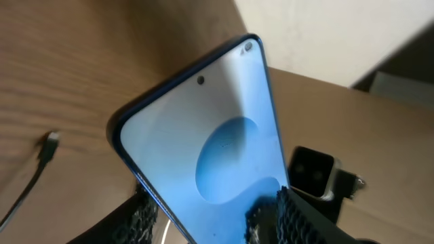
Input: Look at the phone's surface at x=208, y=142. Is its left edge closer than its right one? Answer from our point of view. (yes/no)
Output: yes
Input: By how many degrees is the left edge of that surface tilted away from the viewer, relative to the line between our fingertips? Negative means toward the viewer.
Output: -39
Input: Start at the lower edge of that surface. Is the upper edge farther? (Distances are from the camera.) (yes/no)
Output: no
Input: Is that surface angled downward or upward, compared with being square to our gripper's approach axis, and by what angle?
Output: upward by 6 degrees
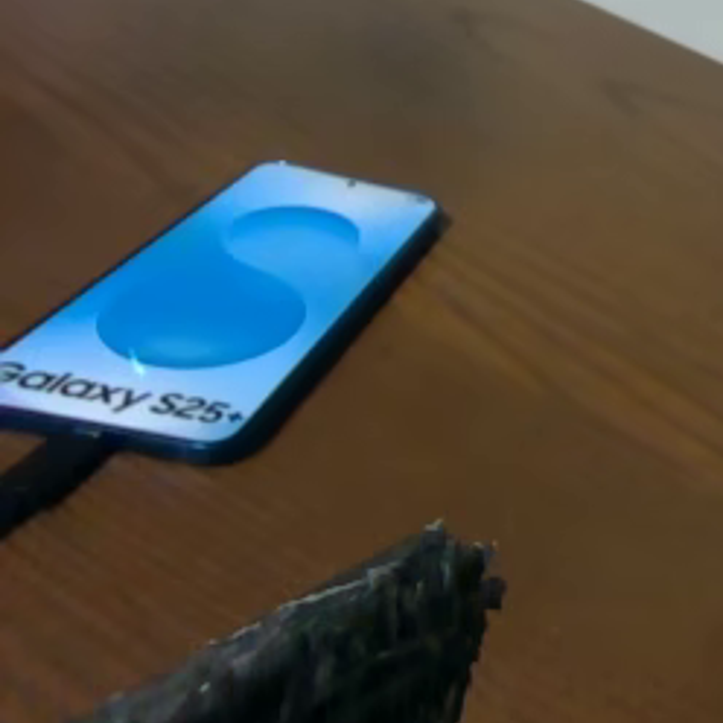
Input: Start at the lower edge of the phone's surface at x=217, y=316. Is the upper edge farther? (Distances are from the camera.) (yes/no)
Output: yes
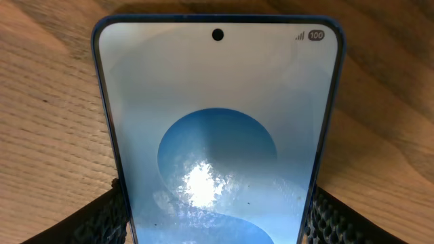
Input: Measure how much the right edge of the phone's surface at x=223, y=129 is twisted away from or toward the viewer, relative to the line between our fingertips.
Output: 0 degrees
